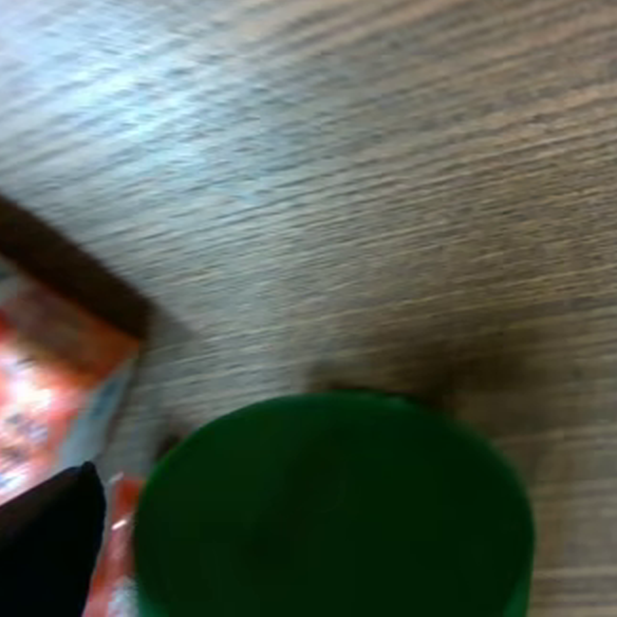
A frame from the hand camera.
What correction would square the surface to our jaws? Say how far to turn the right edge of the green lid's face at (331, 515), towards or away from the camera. turn it towards the camera by 2°
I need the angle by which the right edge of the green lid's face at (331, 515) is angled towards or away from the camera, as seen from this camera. 0°
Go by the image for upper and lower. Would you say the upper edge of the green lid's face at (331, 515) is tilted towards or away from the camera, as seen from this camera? away
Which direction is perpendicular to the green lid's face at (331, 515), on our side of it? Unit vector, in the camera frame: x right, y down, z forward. (-0.01, -0.90, -0.43)
